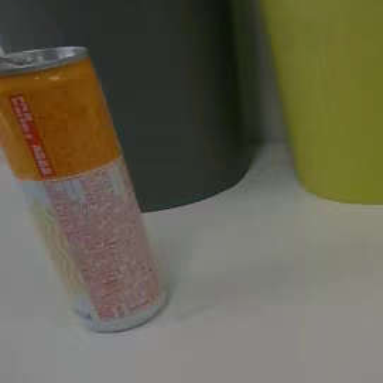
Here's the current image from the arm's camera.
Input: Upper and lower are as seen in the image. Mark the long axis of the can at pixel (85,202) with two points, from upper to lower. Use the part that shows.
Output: (39,48) and (123,330)
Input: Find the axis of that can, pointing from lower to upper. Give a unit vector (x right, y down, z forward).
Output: x=-0.13, y=-0.94, z=-0.32
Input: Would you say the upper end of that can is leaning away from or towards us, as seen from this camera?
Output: towards us
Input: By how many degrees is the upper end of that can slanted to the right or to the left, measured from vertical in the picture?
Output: to the left by 17 degrees
